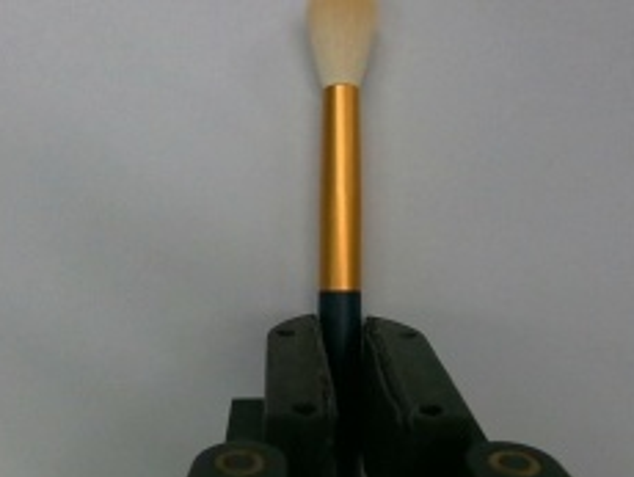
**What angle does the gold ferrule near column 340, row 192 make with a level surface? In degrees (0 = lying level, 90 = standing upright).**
1°

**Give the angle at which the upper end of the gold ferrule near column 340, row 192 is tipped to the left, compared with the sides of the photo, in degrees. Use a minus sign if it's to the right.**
0

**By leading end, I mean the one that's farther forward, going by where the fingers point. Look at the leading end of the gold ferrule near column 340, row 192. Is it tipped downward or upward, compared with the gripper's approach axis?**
upward

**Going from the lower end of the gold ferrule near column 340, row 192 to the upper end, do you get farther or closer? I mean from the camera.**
farther

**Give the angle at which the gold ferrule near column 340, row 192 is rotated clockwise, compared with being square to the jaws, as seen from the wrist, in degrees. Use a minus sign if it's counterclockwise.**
0

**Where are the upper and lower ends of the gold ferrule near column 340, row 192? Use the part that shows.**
column 340, row 86 and column 340, row 290

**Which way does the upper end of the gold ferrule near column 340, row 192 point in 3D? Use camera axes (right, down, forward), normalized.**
[0.00, -0.99, 0.13]

